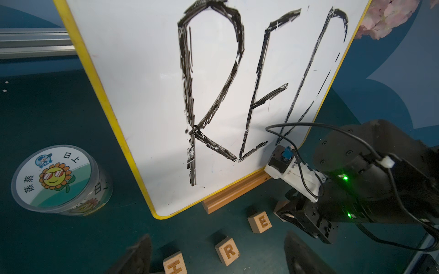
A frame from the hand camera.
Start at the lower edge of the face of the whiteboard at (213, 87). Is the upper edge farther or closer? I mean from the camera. closer
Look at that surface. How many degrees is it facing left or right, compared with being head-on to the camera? 31° right
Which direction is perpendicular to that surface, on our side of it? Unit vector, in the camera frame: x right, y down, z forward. (0.52, 0.52, -0.67)
